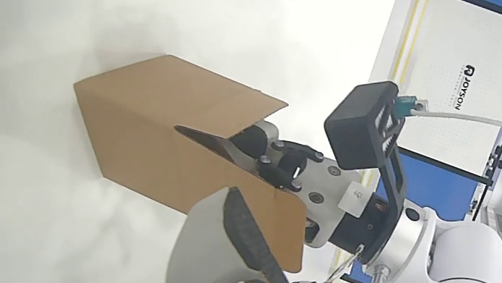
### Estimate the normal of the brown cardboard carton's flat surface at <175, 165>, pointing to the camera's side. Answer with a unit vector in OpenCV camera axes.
(-0.57, 0.46, -0.68)

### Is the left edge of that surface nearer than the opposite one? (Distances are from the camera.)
no

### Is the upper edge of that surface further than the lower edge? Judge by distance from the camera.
no

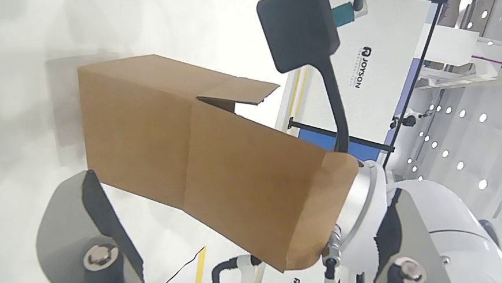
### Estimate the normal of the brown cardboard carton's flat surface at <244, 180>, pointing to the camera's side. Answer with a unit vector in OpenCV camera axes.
(-0.51, 0.21, -0.84)

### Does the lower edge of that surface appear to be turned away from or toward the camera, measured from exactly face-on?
away from the camera

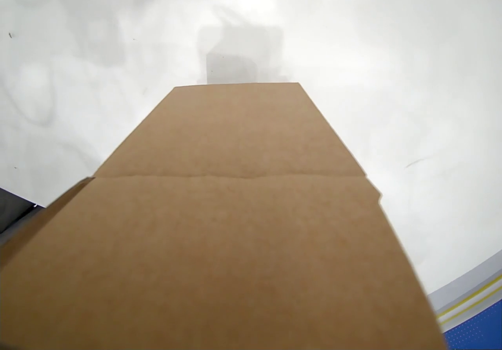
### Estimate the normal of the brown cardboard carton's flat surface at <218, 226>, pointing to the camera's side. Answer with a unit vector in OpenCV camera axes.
(0.02, -0.73, -0.68)

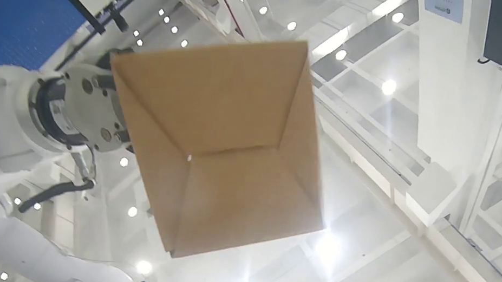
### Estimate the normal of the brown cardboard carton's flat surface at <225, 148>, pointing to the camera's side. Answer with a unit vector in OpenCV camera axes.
(0.08, -0.17, -0.98)

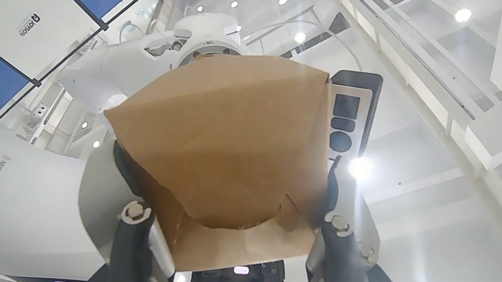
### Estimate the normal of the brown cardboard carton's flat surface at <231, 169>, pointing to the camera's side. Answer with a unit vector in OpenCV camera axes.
(0.11, 0.36, -0.93)

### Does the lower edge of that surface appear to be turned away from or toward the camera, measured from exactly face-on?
away from the camera

